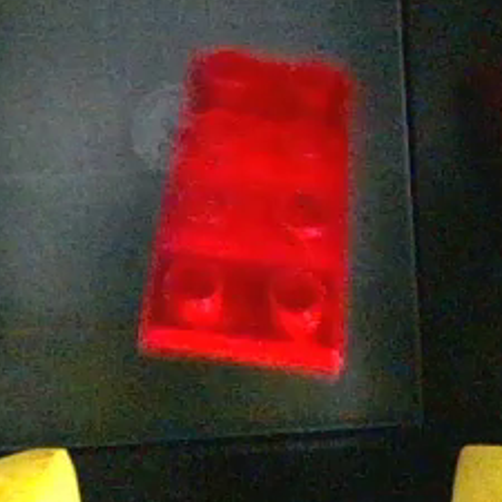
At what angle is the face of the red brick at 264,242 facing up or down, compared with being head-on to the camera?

Up by 7 degrees

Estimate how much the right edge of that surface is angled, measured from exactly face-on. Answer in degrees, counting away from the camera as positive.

3

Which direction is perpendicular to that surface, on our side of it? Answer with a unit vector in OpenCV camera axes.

(0.03, -0.11, -0.99)

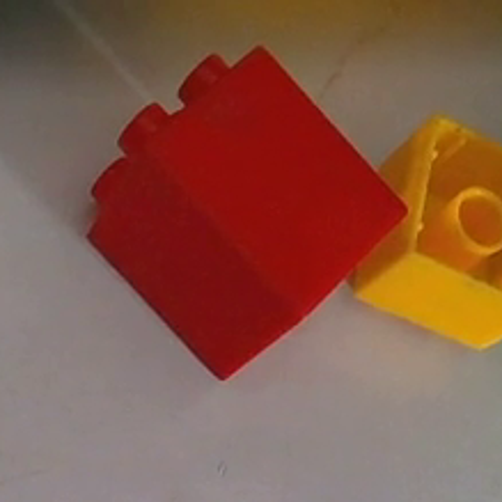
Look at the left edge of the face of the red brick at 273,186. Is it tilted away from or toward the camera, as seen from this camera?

Toward

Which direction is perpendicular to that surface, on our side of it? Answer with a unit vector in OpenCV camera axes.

(0.41, -0.43, -0.81)

